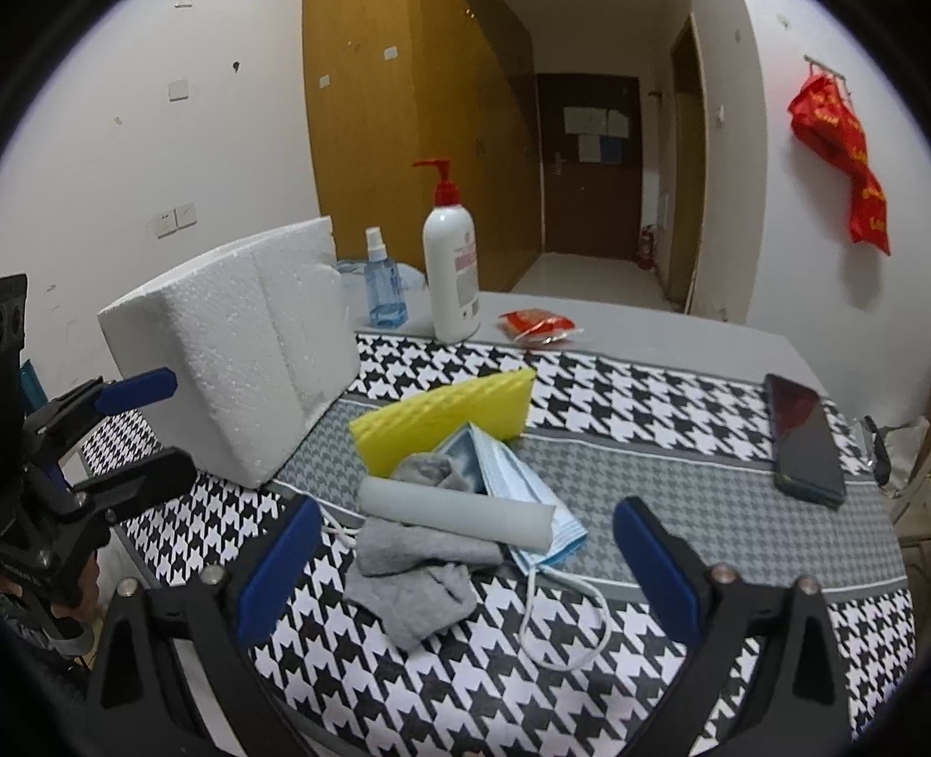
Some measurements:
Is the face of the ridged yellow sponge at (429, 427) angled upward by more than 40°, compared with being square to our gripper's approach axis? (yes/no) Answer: No.
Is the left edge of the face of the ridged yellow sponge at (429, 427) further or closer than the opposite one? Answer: Closer.
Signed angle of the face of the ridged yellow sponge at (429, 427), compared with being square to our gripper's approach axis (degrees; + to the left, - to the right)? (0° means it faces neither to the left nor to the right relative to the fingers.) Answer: -22
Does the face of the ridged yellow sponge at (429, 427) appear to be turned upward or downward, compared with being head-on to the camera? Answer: Downward.
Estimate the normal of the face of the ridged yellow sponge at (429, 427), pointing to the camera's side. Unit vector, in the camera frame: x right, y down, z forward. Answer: x=0.36, y=0.52, z=-0.78
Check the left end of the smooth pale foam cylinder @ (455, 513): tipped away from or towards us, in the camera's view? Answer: Away from us.
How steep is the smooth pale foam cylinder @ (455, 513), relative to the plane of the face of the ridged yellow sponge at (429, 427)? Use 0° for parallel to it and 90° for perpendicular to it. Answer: 38°.
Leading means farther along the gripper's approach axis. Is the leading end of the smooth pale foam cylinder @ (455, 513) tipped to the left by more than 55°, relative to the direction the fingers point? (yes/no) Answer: Yes.
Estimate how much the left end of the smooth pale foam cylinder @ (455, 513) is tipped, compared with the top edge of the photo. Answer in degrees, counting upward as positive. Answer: 12
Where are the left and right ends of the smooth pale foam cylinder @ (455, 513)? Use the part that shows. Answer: (358, 489) and (554, 531)
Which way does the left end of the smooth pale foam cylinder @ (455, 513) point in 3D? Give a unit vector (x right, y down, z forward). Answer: x=-0.95, y=-0.10, z=0.28
